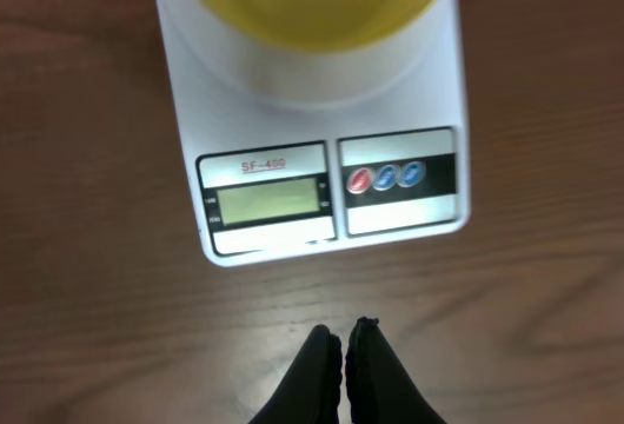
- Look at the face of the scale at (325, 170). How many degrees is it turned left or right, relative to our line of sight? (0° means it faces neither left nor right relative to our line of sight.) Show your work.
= Normal (right, down, forward): x=0.06, y=0.21, z=-0.98
Result: 6° right.
